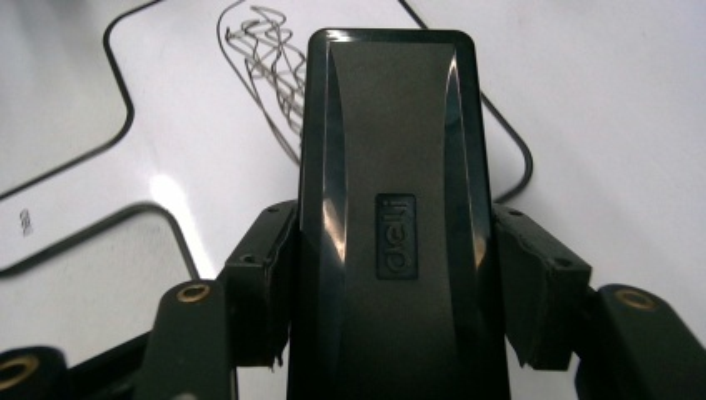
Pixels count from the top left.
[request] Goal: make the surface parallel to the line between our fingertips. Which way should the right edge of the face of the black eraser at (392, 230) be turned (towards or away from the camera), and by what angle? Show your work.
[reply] Normal (right, down, forward): x=-0.01, y=-0.21, z=-0.98
Line between the fingertips: x=1.00, y=0.01, z=0.01
Result: Turn it 1° away from the camera
